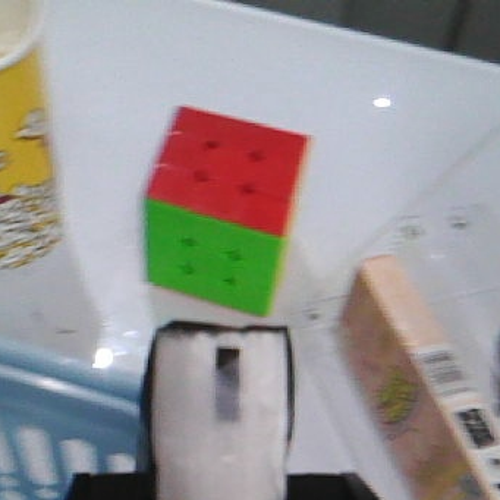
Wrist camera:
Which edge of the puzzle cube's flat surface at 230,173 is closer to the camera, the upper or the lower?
Lower
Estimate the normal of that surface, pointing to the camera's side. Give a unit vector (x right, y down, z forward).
(0.12, -0.61, -0.78)
